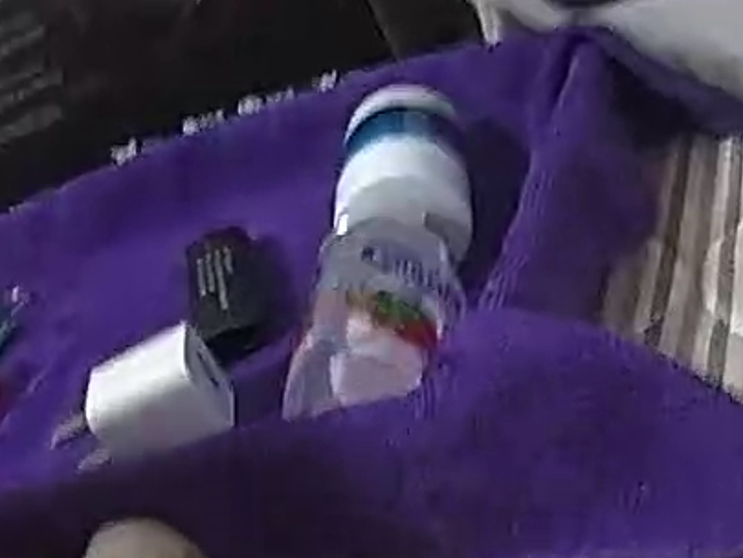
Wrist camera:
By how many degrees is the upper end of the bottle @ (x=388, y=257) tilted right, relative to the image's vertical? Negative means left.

11

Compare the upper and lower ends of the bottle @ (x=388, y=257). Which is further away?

upper

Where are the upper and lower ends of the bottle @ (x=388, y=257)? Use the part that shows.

(x=422, y=87) and (x=357, y=430)

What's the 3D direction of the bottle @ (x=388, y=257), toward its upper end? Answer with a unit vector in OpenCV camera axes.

[0.09, -0.50, 0.86]

